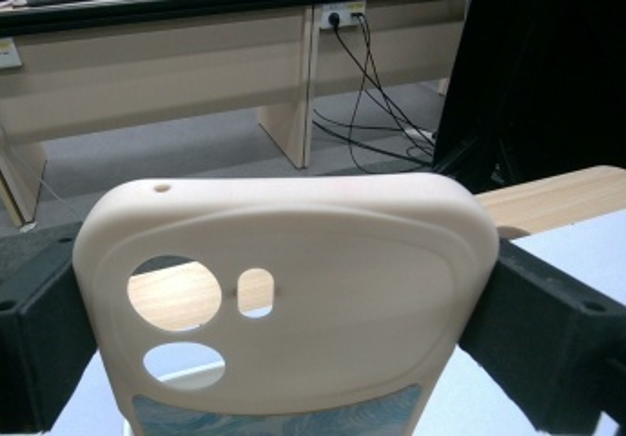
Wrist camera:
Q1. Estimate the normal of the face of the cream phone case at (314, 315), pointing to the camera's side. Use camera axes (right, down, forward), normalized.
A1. [0.17, 0.43, -0.88]

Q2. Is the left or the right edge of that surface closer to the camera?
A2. Left

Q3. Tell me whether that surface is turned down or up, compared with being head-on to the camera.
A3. Down

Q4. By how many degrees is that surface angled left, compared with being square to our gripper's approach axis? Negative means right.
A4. -1

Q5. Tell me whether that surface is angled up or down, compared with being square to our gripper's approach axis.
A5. Down

